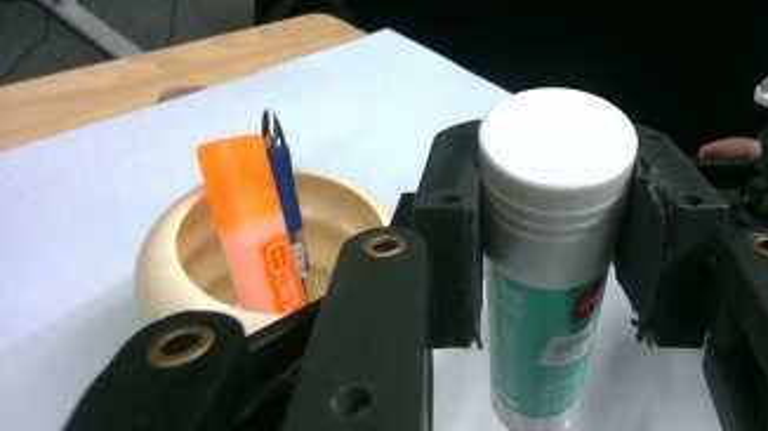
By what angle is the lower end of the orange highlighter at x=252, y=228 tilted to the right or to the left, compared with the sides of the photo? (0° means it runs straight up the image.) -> 15 deg right
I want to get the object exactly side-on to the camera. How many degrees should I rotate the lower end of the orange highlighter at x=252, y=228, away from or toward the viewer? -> turn it 6 deg toward the viewer
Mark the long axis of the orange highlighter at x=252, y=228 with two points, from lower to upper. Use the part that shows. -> x=276, y=317 and x=227, y=139
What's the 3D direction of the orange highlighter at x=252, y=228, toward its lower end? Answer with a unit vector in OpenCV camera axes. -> [0.25, 0.96, 0.15]
